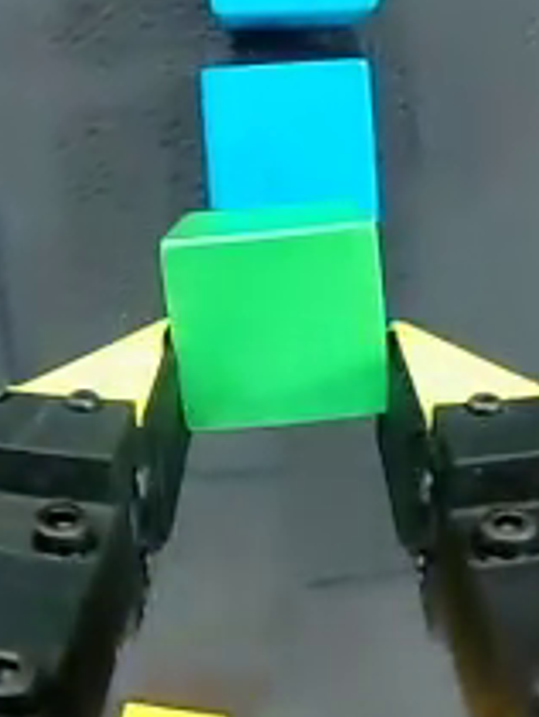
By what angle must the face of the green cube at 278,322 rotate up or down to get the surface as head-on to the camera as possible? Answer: turn it up by 19°
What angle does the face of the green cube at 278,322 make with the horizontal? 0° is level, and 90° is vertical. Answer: 1°
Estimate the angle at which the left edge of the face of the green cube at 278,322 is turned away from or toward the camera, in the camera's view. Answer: away by 1°
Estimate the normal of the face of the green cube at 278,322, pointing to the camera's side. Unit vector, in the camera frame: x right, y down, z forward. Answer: (-0.02, 0.38, -0.93)
